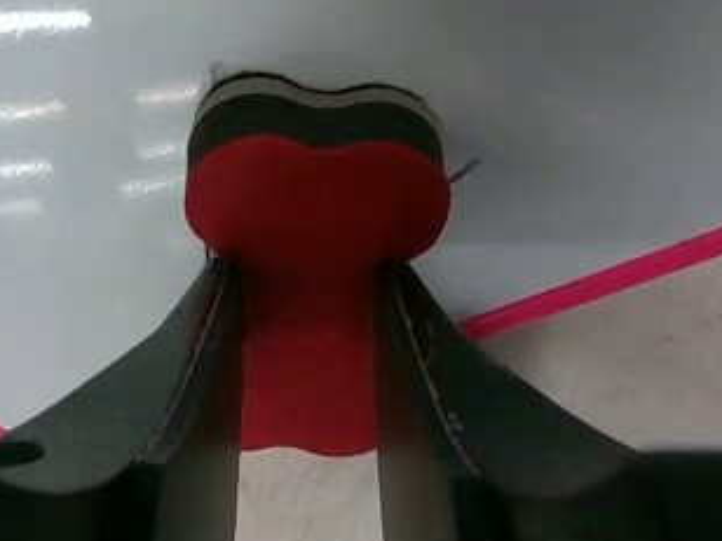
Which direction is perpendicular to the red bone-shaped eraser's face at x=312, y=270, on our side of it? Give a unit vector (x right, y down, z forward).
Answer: [0.09, 0.57, -0.82]
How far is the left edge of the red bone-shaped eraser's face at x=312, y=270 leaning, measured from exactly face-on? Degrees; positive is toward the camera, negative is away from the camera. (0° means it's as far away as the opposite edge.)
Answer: 3
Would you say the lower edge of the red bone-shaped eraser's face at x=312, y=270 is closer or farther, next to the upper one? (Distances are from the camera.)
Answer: farther
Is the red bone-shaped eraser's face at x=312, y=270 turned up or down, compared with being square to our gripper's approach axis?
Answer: up
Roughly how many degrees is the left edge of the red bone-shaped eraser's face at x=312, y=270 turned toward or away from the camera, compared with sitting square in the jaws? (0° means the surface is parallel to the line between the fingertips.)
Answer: 3° toward the camera
